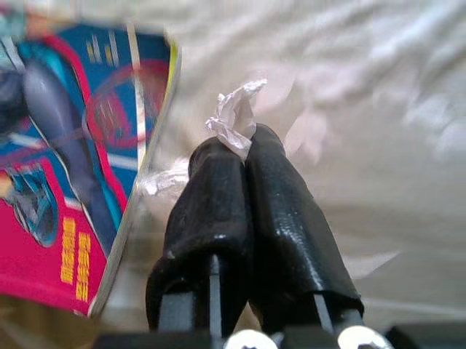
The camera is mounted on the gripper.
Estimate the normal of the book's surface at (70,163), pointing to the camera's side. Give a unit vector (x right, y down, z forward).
[0.08, -0.23, -0.97]
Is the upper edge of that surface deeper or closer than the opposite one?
deeper
